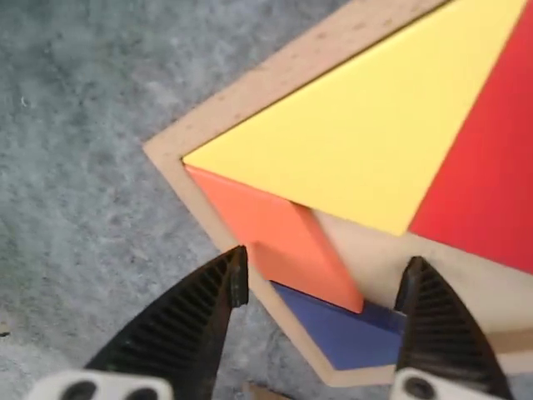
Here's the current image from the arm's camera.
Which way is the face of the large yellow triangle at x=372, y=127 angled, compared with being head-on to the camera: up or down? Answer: Down
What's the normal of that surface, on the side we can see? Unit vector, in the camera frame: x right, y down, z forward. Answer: [-0.35, 0.52, -0.78]
